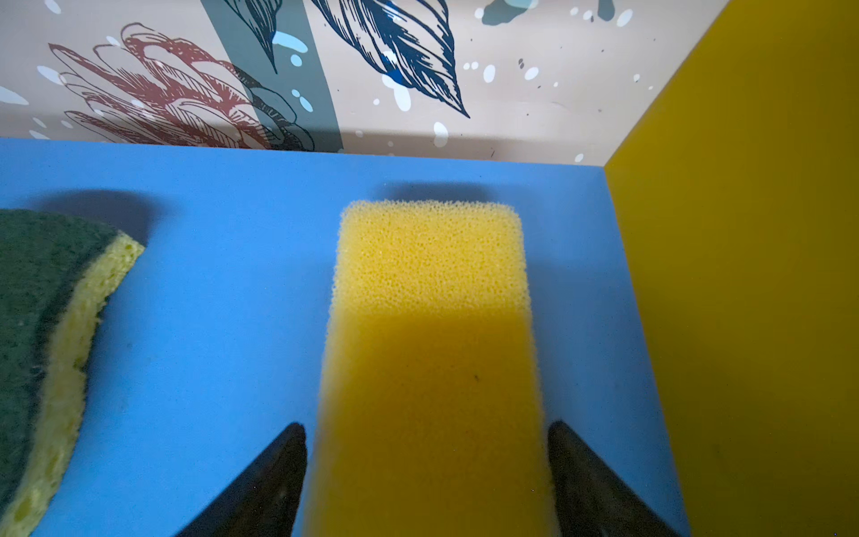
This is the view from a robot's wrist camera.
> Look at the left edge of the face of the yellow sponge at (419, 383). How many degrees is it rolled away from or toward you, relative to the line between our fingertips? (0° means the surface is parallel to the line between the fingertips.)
1 degree toward me
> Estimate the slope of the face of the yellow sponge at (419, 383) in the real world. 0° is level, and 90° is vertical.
1 degree
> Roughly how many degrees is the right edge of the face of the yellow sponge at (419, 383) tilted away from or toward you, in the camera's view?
0 degrees
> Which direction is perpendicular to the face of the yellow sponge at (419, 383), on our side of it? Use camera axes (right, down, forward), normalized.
[0.02, -0.39, -0.92]
